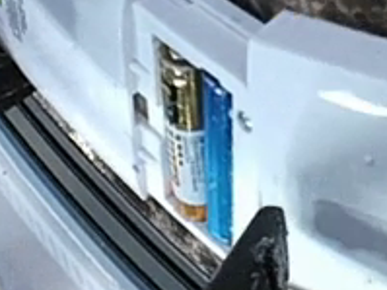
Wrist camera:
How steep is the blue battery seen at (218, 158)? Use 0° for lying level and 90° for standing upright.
4°.
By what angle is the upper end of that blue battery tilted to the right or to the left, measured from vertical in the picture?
Left by 1°.
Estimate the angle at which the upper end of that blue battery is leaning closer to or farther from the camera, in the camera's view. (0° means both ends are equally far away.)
Closer by 43°.
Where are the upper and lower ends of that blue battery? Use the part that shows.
(217, 73) and (221, 244)
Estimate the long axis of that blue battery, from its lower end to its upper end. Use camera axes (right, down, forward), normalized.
x=-0.02, y=-0.76, z=-0.65
